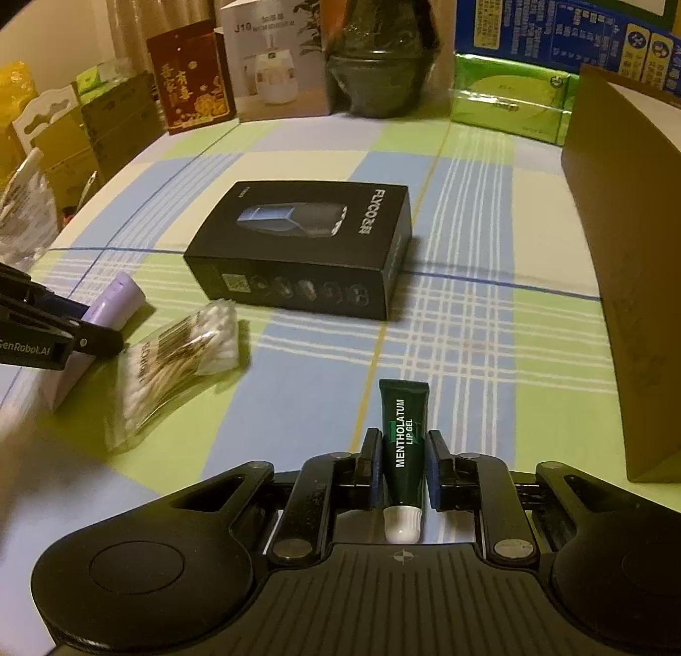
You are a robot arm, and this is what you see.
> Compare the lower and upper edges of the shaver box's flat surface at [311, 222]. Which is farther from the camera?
The upper edge
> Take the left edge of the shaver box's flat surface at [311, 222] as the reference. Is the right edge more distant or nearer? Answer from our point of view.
Nearer
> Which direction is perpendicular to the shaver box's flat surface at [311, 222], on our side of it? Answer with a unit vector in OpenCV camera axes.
x=-0.14, y=-0.55, z=-0.82
